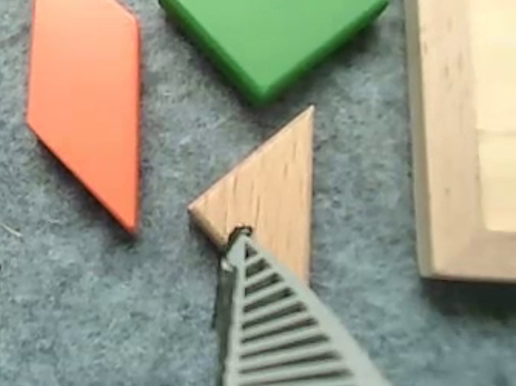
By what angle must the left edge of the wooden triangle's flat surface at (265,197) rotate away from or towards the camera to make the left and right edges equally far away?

turn it 8 degrees away from the camera

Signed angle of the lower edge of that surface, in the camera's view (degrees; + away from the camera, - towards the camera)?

-11

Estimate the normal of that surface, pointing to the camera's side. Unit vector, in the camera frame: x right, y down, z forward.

(0.12, -0.19, -0.97)

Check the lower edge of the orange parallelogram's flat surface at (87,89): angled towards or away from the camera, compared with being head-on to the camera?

towards the camera

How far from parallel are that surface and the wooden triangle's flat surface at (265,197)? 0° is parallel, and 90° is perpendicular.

2 degrees

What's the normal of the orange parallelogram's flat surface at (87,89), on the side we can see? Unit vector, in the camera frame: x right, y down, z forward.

(0.10, -0.17, -0.98)

